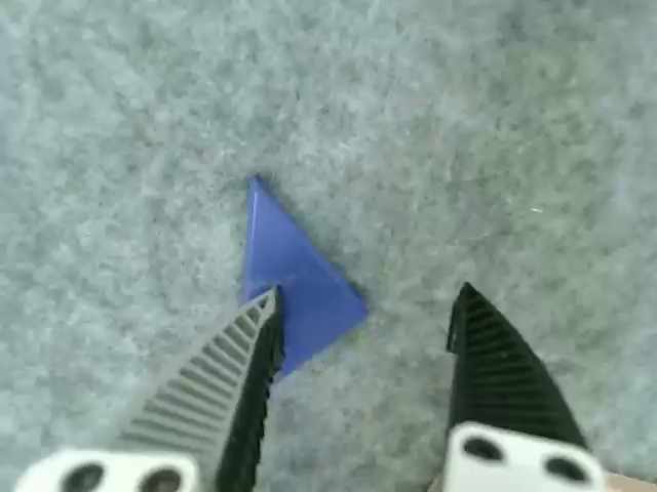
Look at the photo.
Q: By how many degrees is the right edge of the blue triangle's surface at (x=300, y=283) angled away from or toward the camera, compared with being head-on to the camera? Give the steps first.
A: Normal (right, down, forward): (0.09, 0.34, -0.94)
Result: 2° away
